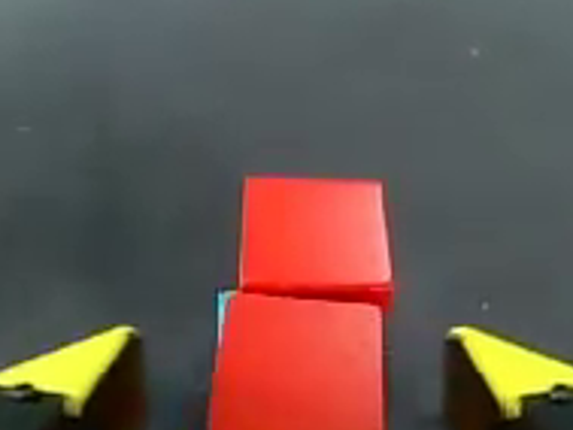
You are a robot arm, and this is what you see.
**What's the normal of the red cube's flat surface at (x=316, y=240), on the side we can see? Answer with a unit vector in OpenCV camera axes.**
x=0.02, y=-0.62, z=-0.78

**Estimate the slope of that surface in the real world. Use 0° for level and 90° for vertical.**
0°.

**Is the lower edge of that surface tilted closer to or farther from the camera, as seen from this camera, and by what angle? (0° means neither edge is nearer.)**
Closer by 36°.

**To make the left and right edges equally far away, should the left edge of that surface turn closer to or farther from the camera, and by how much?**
Turn it farther from the camera by 4°.

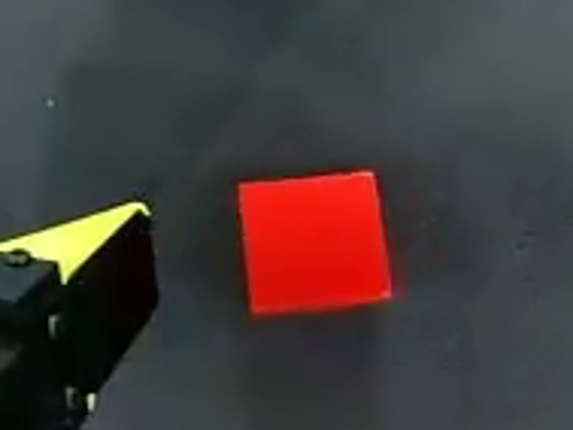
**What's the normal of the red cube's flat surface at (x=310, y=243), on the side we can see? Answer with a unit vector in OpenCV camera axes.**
x=-0.11, y=-0.10, z=-0.99

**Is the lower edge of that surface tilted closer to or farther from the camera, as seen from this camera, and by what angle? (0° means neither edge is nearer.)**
Closer by 3°.

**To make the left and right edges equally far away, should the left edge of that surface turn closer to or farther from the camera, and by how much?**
Turn it closer to the camera by 4°.

